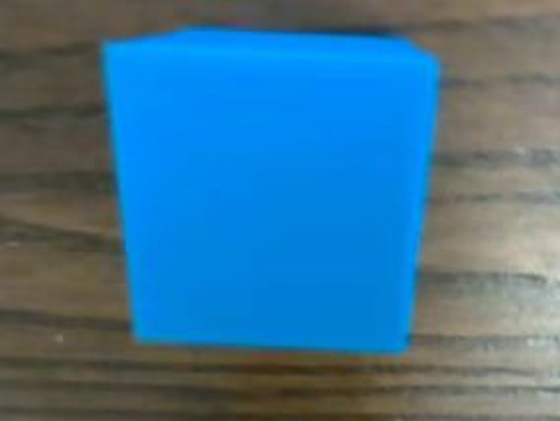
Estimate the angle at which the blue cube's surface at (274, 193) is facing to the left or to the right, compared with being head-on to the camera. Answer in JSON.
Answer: {"direction": "left", "degrees": 5}
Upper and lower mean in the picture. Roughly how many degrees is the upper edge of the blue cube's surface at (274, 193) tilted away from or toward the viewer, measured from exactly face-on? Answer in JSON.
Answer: {"direction": "toward", "degrees": 15}
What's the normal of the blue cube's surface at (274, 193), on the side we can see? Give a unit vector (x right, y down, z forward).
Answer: [-0.07, 0.27, -0.96]
